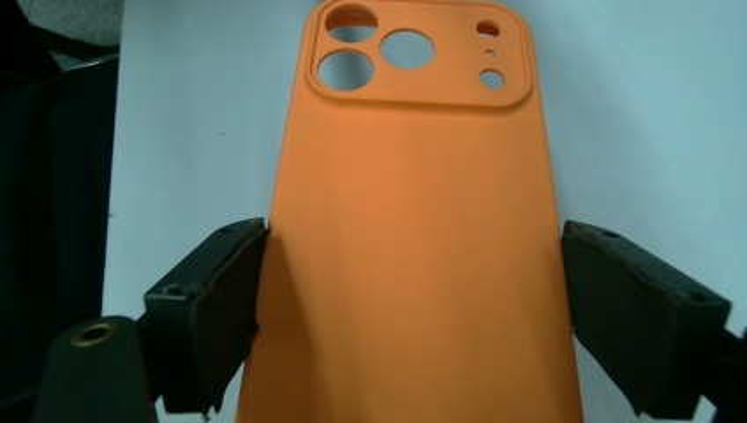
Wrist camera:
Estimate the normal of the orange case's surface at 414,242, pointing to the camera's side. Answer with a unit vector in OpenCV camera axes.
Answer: x=-0.01, y=-0.37, z=-0.93
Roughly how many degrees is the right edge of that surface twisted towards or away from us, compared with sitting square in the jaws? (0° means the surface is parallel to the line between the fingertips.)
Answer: towards by 1 degree
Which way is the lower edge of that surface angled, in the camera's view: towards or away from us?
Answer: towards
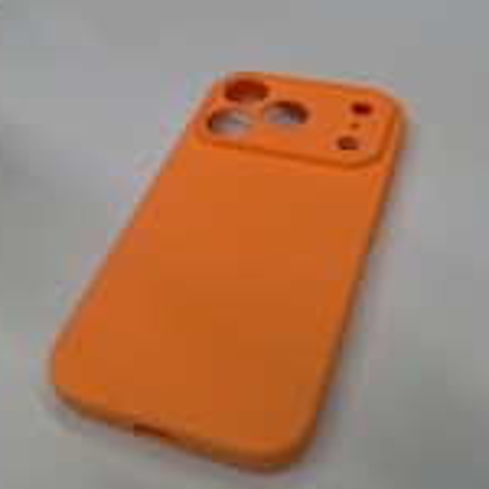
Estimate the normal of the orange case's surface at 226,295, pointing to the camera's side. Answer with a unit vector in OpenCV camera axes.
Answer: x=-0.06, y=-0.67, z=-0.74
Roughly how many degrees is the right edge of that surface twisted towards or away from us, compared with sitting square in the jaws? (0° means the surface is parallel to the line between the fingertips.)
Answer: towards by 8 degrees
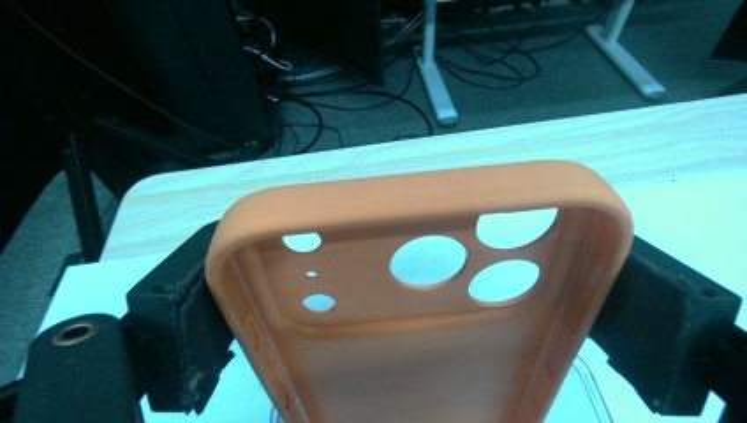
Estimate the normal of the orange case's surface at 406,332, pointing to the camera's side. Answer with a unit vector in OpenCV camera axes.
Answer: x=0.02, y=0.56, z=-0.83
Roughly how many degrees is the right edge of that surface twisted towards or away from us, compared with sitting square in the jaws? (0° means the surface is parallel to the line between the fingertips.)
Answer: away by 1 degree
